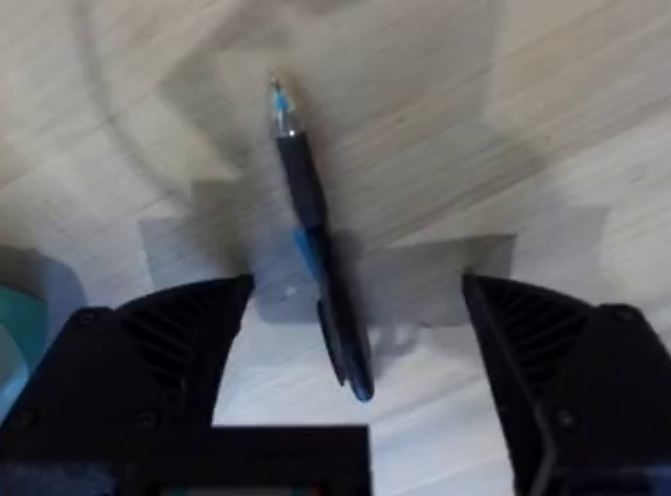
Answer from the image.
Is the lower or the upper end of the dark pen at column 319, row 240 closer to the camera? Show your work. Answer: Ends: upper column 275, row 77; lower column 363, row 402
Axis, lower to upper (right, down, forward): x=-0.21, y=-0.84, z=-0.49
Result: The upper end
